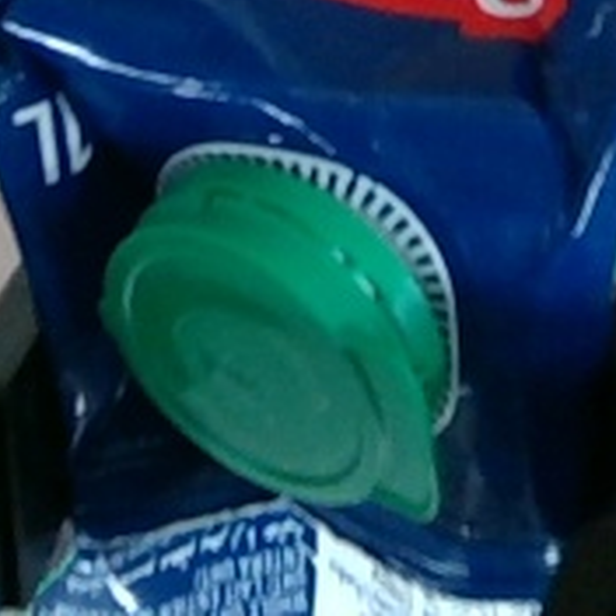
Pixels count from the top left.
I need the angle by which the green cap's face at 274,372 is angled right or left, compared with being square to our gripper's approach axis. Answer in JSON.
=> {"direction": "left", "degrees": 21}
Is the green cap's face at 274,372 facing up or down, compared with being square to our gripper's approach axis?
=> Down.
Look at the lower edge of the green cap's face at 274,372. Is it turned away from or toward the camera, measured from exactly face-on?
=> Away.
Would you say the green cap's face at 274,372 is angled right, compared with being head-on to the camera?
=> No.
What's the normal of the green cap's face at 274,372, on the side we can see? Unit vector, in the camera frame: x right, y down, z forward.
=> x=-0.39, y=0.70, z=-0.59
